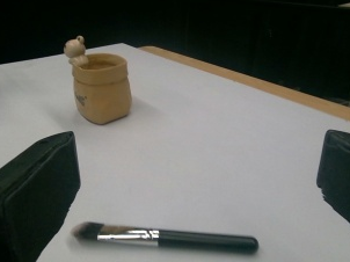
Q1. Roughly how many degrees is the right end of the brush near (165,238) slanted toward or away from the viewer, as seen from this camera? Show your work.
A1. Ends: right (257,245); left (73,230)
Axis, left to right (right, down, forward): [1.00, 0.05, -0.08]
Result: toward by 5°

